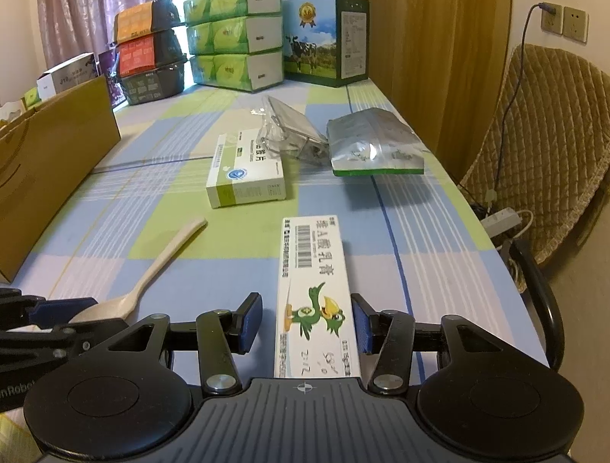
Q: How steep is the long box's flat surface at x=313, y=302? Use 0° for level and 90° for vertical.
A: 0°
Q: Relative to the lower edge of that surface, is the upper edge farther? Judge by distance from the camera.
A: yes
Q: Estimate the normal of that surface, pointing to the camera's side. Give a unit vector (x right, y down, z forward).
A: (-0.04, -0.73, -0.68)
